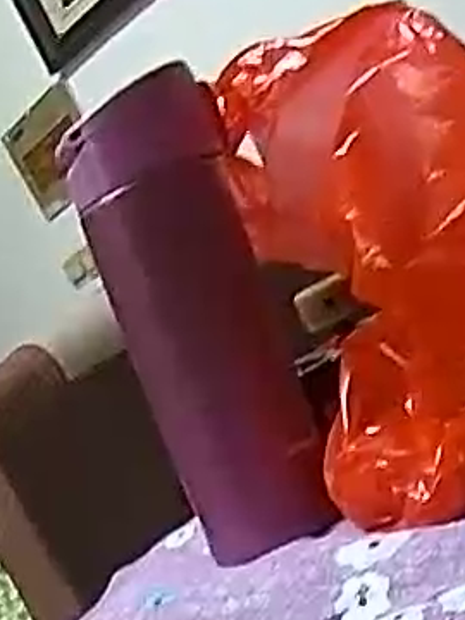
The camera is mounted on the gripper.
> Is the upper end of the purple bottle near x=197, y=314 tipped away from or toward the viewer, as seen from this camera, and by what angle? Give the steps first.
Ends: upper x=116, y=86; lower x=289, y=545
Axis, lower to upper (right, down, forward): x=-0.37, y=-0.93, z=0.03
Result: 3 deg away.
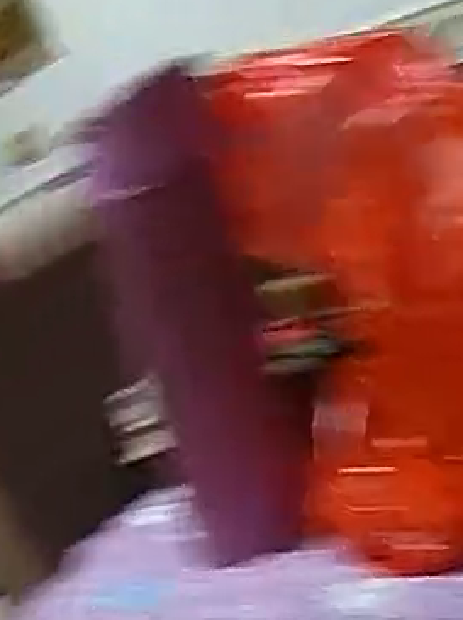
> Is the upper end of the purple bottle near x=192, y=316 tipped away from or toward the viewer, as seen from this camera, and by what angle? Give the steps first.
Ends: upper x=122, y=81; lower x=273, y=552
Axis, lower to upper (right, down, forward): x=-0.32, y=-0.94, z=-0.10
Result: 6 deg toward.
